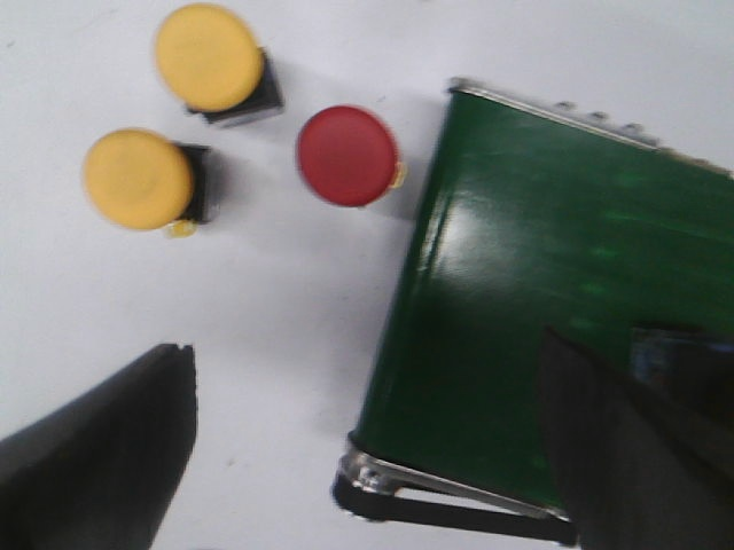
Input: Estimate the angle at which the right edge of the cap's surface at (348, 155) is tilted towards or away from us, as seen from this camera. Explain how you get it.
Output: Normal (right, down, forward): x=0.06, y=0.13, z=-0.99
Result: away from us by 2 deg
